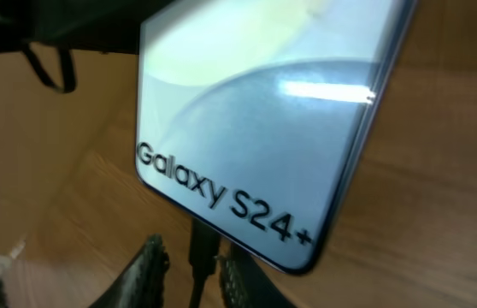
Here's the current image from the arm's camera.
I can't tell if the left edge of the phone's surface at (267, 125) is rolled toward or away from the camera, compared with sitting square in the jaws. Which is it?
Away
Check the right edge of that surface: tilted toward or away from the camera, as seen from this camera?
Toward
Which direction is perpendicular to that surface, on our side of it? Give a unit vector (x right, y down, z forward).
[-0.46, 0.14, -0.87]
